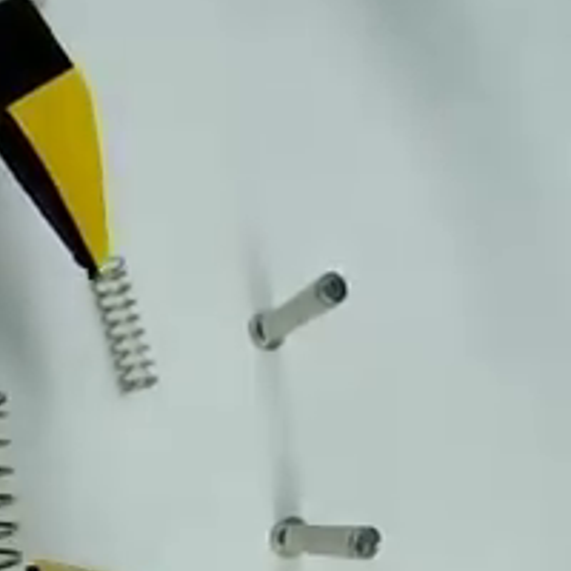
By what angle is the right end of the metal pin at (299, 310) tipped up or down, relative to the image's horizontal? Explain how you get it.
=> Ends: right (345, 280); left (253, 339)
Result: up by 33 degrees
